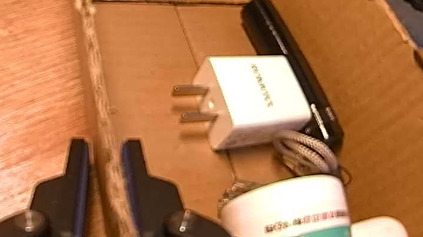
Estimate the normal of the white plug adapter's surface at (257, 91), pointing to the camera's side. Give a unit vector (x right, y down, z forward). x=0.38, y=-0.47, z=-0.80
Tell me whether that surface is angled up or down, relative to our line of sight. Up.
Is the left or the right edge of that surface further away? Right.
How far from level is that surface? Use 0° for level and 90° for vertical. 5 degrees.
